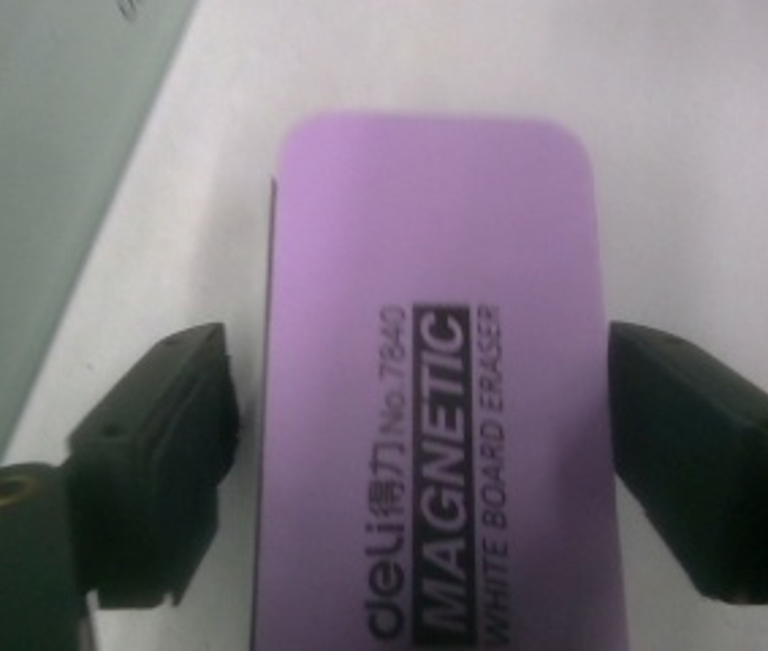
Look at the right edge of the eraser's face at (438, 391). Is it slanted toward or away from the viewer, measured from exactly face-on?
away

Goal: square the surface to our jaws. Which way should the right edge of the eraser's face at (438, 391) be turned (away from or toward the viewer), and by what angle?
turn it toward the viewer by 4°

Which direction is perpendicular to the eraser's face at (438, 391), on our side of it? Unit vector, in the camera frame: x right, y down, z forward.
(0.11, -0.23, -0.97)

